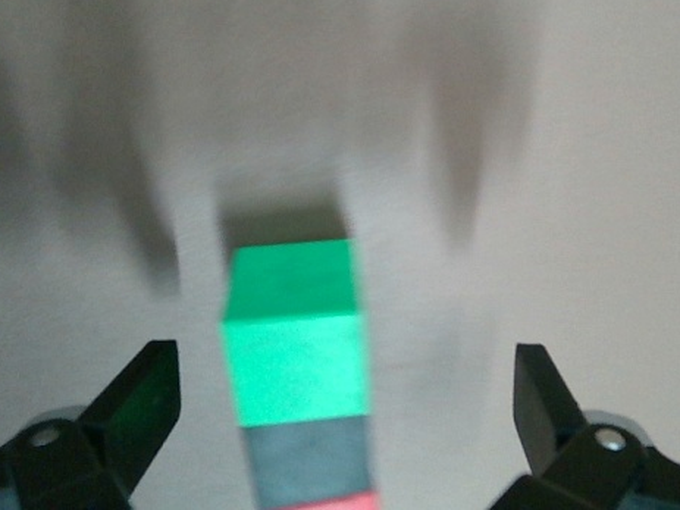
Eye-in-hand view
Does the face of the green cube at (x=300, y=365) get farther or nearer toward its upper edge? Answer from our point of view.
Nearer.
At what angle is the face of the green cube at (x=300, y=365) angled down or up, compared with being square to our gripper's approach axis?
13° down.
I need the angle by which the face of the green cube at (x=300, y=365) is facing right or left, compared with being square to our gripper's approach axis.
8° right.
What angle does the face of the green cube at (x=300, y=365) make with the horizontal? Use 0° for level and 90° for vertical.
2°.
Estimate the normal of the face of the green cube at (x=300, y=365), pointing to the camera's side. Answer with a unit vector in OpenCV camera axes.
(0.06, 0.45, -0.89)
